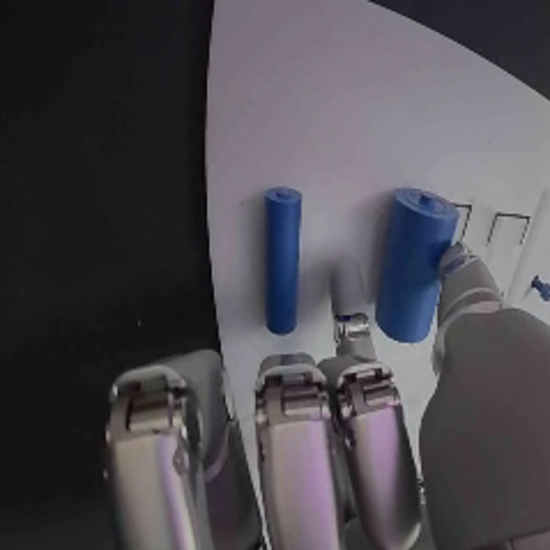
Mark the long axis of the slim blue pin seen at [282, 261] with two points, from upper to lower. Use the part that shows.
[284, 187] and [282, 334]
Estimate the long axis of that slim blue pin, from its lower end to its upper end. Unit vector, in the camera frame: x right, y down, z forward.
x=-0.01, y=-0.86, z=-0.52
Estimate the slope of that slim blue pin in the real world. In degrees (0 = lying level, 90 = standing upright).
2 degrees
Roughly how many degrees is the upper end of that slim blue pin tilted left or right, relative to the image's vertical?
1 degree right
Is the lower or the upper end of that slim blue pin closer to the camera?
upper
